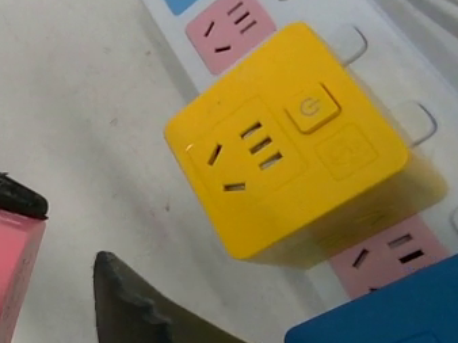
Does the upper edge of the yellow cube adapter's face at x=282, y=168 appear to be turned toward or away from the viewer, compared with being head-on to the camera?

Away.

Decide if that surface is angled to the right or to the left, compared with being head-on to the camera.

Left.

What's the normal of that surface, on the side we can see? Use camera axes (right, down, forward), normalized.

(-0.43, -0.18, -0.89)

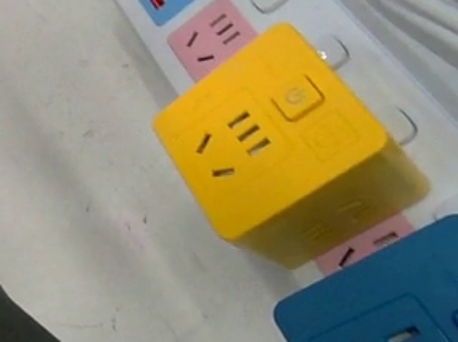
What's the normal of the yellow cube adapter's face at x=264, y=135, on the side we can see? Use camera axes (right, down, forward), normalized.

(-0.38, -0.28, -0.88)

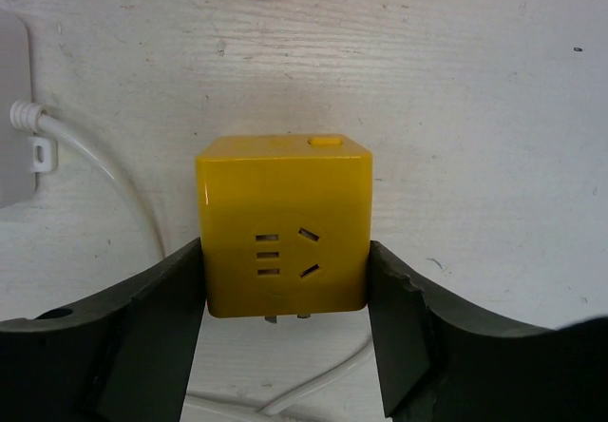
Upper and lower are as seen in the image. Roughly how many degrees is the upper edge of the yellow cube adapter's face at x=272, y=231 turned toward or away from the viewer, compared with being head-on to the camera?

Toward by 20 degrees.

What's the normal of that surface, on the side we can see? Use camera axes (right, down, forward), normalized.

(0.09, 0.29, -0.95)

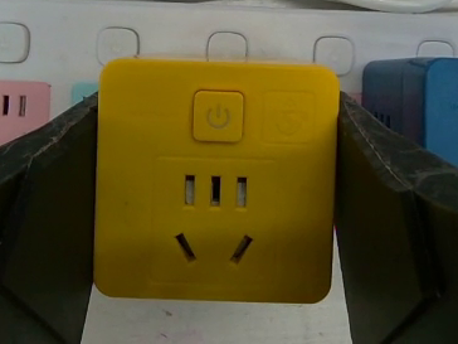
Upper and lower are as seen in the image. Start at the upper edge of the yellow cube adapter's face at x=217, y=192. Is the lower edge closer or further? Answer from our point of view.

Further.

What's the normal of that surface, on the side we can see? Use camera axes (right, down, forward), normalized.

(0.01, 0.25, -0.97)

